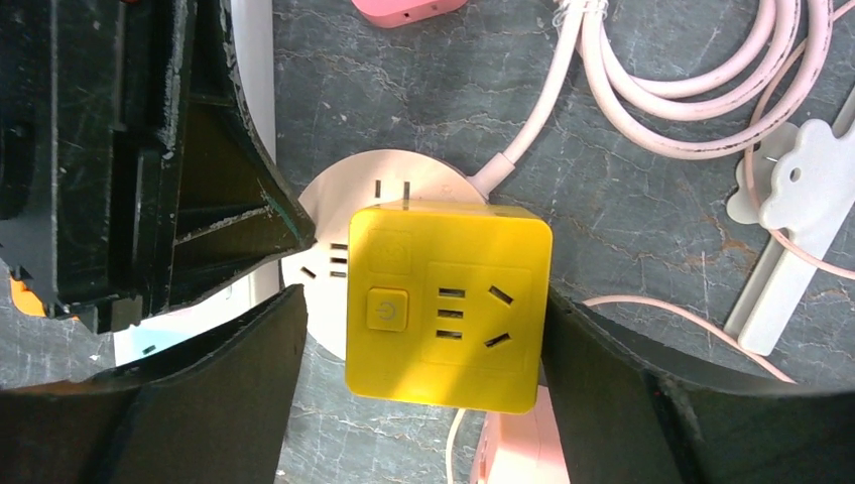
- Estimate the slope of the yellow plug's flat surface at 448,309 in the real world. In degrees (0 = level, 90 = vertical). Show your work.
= Normal (right, down, forward): (-0.08, 0.13, -0.99)
Up: (-0.14, 0.13, -0.98)
Result: 4 deg
